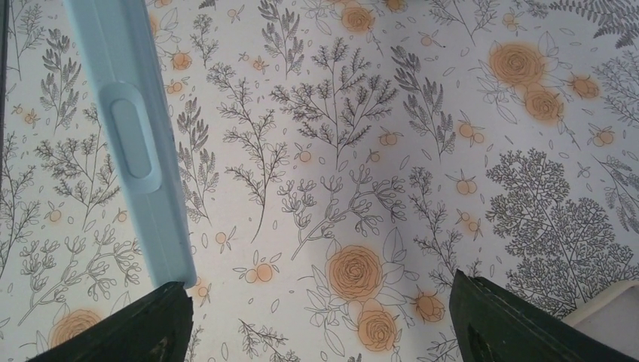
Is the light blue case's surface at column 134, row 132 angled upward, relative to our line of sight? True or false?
False.
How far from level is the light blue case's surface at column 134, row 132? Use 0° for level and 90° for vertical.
44°.
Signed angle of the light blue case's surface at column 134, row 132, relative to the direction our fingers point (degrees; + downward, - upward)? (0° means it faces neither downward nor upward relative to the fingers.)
-2
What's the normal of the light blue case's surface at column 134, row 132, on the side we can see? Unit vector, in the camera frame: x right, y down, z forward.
(0.32, 0.37, -0.87)
